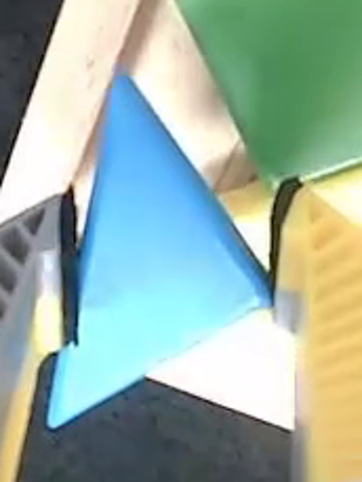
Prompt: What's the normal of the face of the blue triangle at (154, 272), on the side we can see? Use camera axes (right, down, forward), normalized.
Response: [-0.10, 0.43, -0.90]

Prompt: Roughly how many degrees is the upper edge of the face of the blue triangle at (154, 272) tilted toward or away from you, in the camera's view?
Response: 28 degrees toward me

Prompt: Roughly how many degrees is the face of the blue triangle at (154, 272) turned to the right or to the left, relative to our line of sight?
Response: 8 degrees to the left

